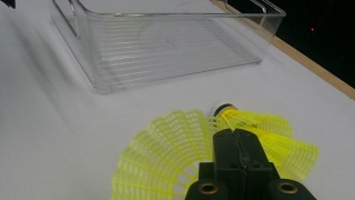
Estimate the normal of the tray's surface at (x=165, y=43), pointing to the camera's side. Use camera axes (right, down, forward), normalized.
[0.47, 0.71, -0.52]
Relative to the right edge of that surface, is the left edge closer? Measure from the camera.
Yes
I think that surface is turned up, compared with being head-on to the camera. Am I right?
No
